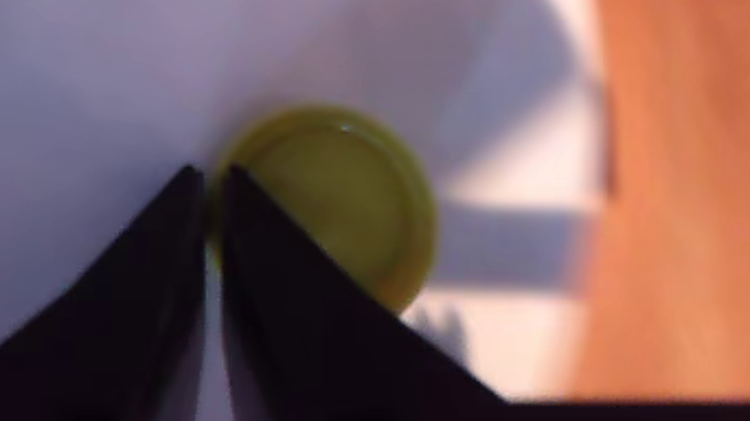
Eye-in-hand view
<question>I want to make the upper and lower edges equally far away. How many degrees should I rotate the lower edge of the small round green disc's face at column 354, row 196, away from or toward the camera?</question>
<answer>turn it toward the camera by 3 degrees</answer>
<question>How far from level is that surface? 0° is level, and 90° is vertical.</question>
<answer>9 degrees</answer>
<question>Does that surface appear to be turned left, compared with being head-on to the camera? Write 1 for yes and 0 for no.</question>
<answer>0</answer>
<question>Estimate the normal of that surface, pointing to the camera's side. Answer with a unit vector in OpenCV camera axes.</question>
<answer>x=0.38, y=0.05, z=-0.93</answer>
